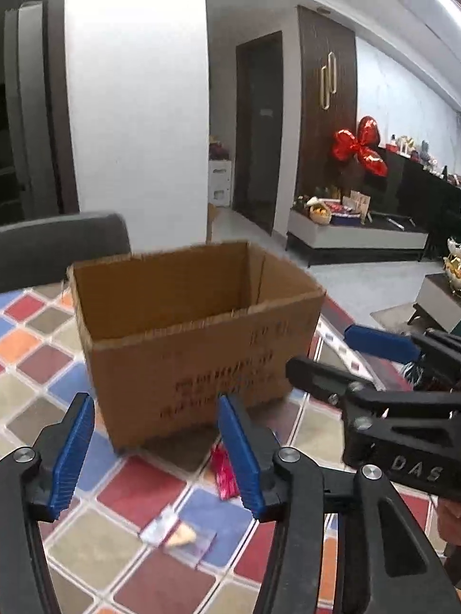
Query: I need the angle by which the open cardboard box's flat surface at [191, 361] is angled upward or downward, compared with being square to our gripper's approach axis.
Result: down by 21 deg
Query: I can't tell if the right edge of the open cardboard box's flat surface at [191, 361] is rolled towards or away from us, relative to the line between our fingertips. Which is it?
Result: away
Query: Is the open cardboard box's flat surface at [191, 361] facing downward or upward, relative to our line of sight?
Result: down
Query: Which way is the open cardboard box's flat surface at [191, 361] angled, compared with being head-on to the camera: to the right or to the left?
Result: right
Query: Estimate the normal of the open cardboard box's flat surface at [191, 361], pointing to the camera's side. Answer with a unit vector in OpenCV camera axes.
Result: (0.49, 0.52, -0.70)
